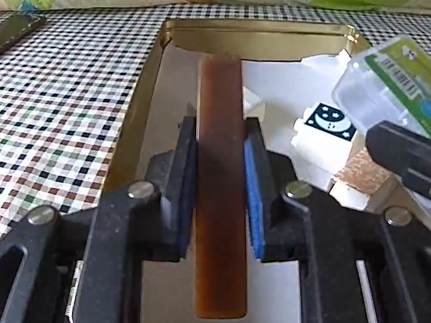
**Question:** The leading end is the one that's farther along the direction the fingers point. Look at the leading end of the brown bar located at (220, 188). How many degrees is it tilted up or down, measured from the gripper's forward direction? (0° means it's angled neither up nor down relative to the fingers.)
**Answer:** up by 43 degrees

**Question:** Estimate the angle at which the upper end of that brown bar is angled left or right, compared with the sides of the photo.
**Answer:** right by 1 degree

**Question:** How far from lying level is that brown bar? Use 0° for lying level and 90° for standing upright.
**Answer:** 32 degrees

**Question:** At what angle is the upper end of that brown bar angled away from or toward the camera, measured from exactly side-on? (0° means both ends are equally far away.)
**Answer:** away from the camera by 7 degrees

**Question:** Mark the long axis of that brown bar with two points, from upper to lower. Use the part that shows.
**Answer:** (222, 55) and (217, 318)

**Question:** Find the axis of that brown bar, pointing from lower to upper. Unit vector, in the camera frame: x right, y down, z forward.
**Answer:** x=0.02, y=-0.98, z=0.19

